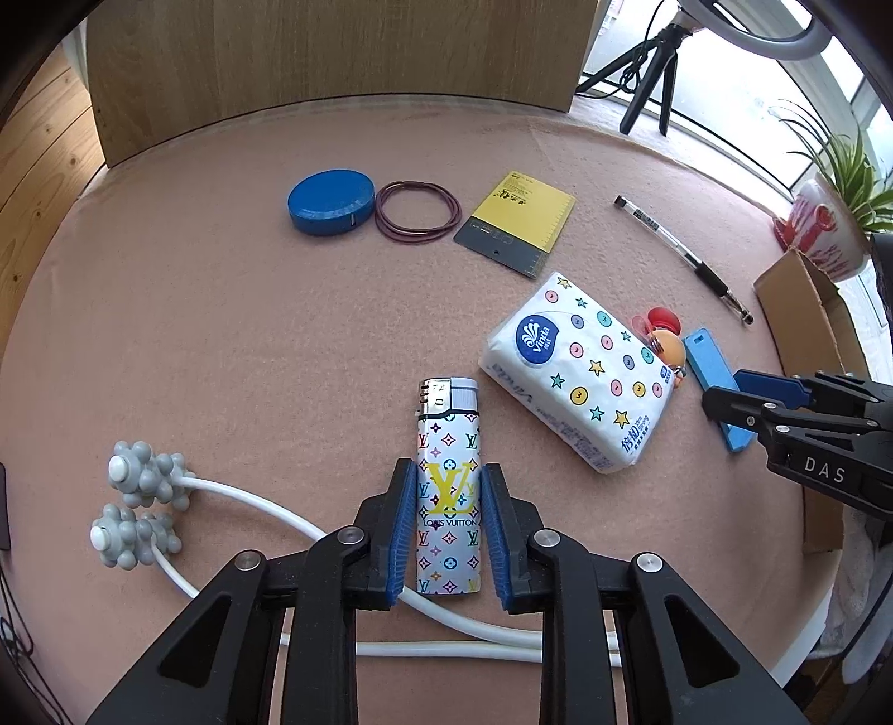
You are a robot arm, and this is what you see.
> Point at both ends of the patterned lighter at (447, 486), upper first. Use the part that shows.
(448, 377) and (446, 594)
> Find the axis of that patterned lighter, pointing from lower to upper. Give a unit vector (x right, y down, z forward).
x=0.01, y=-0.94, z=0.35
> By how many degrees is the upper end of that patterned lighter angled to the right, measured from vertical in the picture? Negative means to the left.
0
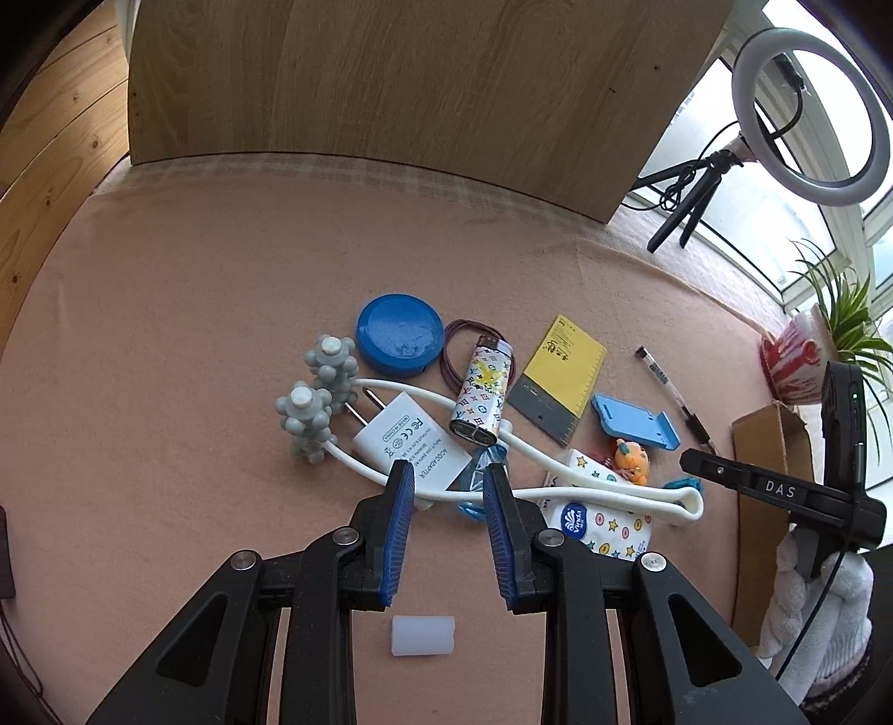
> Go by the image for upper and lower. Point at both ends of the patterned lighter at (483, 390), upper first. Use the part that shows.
(496, 337) and (470, 442)
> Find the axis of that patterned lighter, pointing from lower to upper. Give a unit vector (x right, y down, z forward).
x=0.23, y=-0.53, z=0.81
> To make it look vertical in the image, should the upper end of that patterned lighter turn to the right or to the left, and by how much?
turn it 14 degrees left
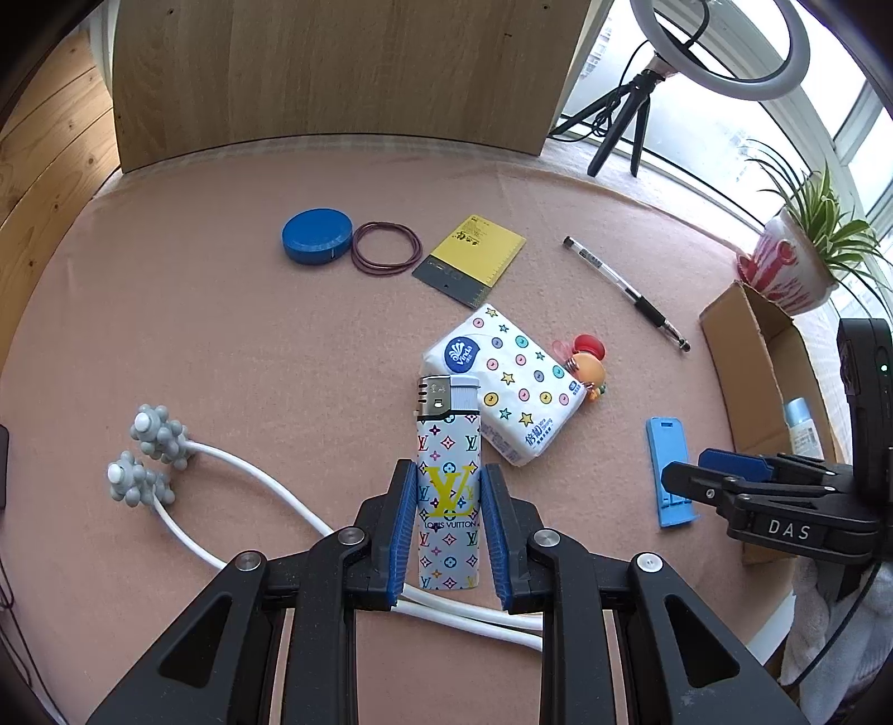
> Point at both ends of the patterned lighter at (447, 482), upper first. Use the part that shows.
(445, 375) and (450, 589)
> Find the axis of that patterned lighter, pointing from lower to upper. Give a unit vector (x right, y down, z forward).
x=-0.02, y=-0.97, z=0.26
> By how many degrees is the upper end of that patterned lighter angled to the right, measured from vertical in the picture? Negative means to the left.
-1
